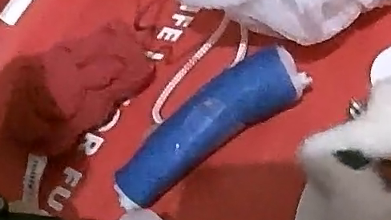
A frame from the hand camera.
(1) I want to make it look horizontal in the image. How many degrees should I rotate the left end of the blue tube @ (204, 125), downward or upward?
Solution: Turn it 39° upward
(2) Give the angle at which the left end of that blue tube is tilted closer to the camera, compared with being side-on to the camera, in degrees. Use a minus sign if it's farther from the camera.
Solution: -7
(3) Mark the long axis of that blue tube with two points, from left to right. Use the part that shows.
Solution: (119, 197) and (292, 57)
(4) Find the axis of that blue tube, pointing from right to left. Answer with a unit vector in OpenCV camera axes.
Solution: (-0.77, 0.62, 0.11)
